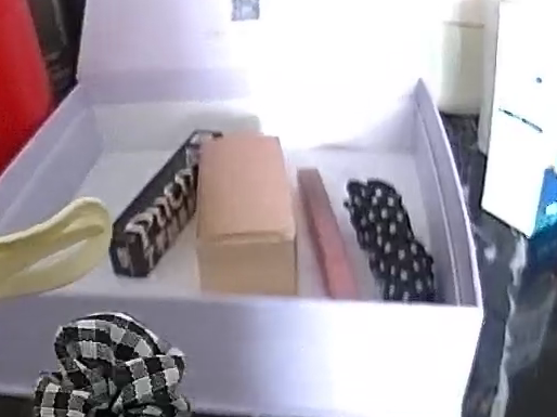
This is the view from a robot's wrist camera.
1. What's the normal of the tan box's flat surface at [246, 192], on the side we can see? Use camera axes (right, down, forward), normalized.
(-0.03, -0.84, -0.53)
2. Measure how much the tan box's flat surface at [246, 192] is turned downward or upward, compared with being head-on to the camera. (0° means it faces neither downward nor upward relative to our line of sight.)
up by 59 degrees
